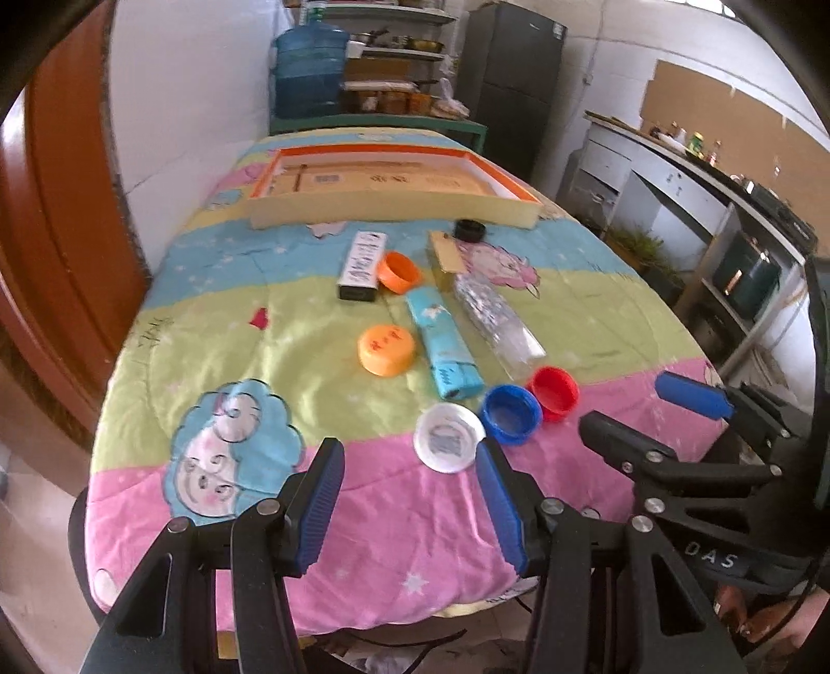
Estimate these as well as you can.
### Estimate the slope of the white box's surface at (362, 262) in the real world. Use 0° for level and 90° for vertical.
1 deg.

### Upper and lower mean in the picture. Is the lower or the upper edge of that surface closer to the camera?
Lower.

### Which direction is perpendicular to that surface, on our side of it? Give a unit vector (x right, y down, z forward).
[0.10, -0.69, -0.72]

